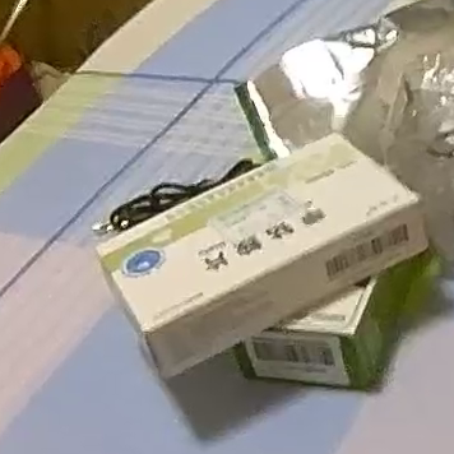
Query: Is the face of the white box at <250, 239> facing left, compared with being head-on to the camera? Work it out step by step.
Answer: Normal (right, down, forward): x=-0.26, y=-0.79, z=-0.55
Result: Yes.
